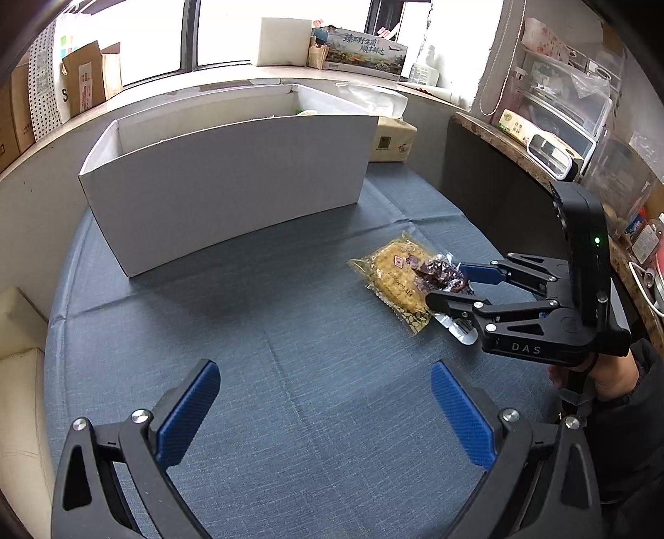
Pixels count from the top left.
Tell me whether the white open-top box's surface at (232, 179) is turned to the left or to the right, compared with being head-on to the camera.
To the right
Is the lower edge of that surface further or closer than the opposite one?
Further
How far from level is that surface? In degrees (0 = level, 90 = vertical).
90°
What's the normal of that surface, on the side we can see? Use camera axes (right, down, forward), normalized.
(0.54, 0.69, -0.48)
